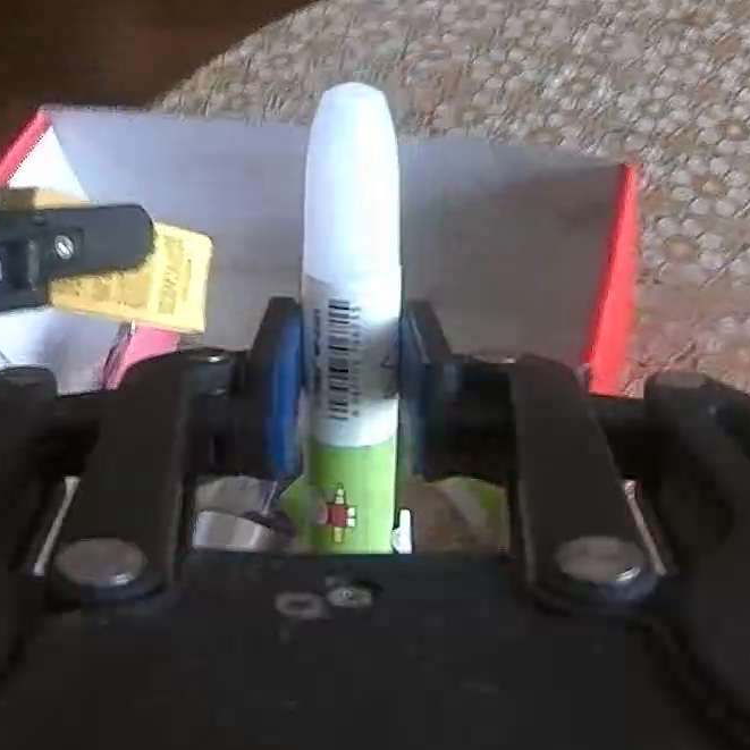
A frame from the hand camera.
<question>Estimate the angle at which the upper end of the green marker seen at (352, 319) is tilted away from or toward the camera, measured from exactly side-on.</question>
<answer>4 deg toward the camera.</answer>
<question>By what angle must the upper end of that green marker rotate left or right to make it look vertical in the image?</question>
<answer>Turn it 1 deg right.</answer>
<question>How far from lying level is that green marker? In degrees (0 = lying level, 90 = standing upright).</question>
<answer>38 deg.</answer>
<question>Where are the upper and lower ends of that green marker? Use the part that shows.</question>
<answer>(350, 84) and (355, 553)</answer>
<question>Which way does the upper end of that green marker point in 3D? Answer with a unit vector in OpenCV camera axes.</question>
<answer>(-0.01, -0.99, -0.12)</answer>
